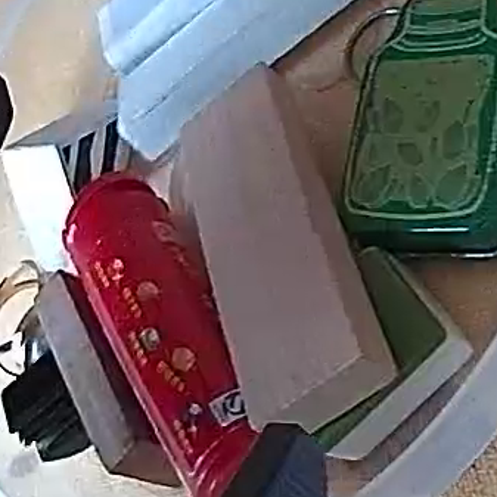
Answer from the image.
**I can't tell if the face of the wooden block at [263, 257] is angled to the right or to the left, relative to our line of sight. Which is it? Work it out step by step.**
Normal (right, down, forward): x=-0.65, y=-0.38, z=-0.66
Result: To the left

